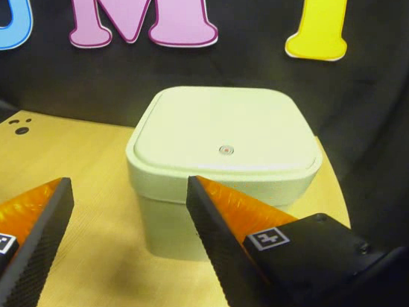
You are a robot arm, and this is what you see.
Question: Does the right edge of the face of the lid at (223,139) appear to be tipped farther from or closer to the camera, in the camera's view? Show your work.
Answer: Normal (right, down, forward): [0.08, -0.74, -0.66]
Result: farther from the camera

